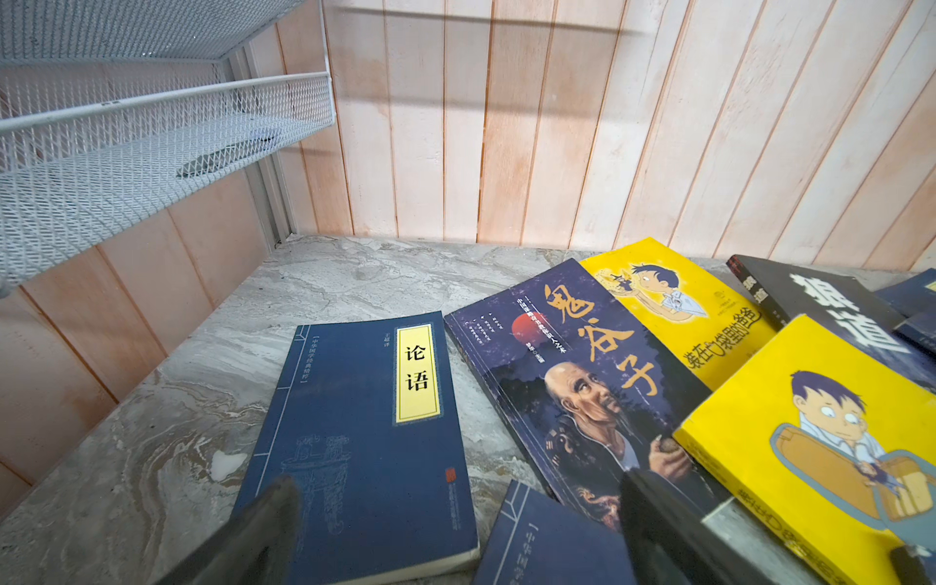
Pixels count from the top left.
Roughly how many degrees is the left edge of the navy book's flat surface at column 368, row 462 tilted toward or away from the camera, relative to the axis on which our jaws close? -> 1° toward
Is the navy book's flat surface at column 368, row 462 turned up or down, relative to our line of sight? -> up
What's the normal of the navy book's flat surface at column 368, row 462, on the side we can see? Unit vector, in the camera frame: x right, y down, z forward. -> x=0.03, y=-0.82, z=-0.57
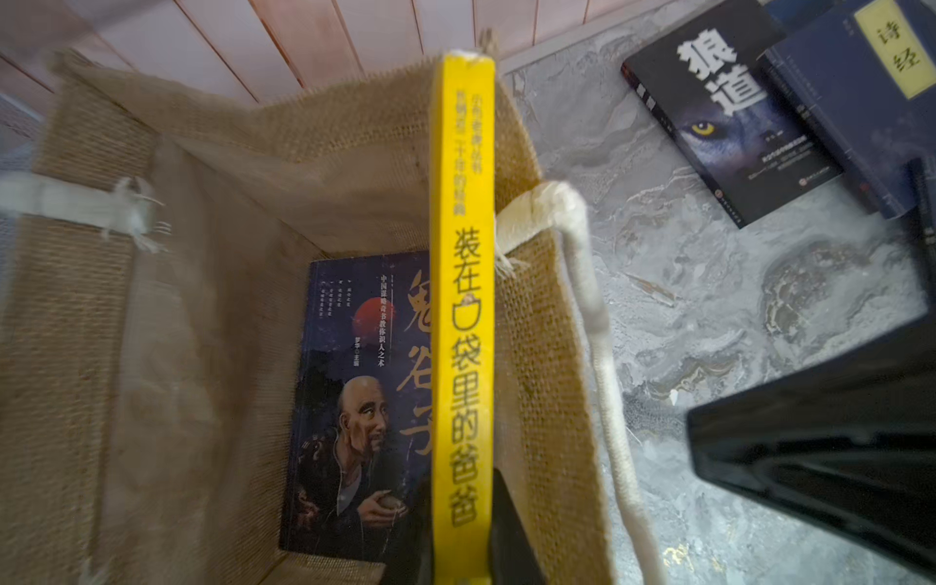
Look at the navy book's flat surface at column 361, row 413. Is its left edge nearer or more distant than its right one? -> more distant
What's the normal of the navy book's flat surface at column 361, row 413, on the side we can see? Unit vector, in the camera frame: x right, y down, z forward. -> x=-0.10, y=-0.24, z=-0.97
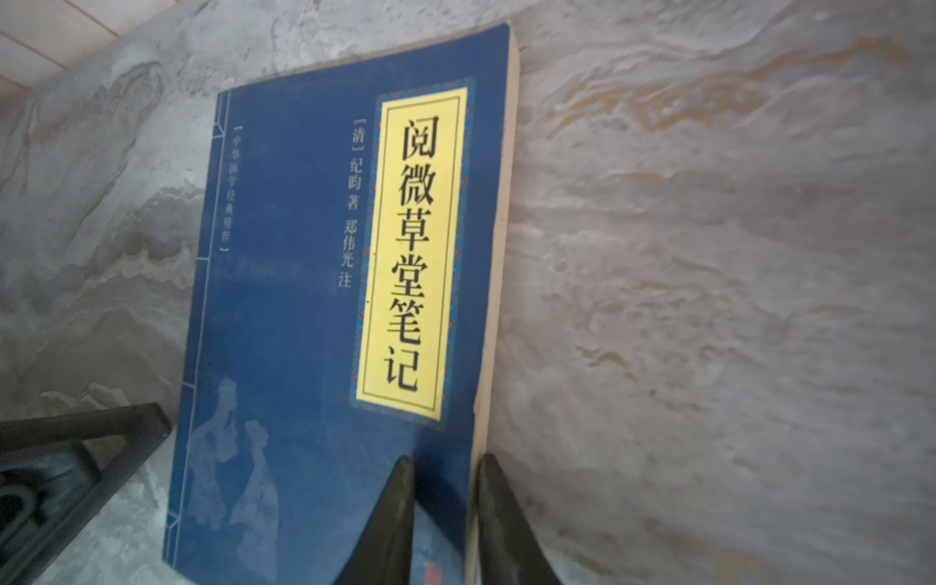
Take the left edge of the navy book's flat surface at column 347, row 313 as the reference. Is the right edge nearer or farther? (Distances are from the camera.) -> nearer
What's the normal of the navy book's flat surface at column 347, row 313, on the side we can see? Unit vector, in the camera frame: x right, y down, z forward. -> x=-0.34, y=-0.07, z=-0.94
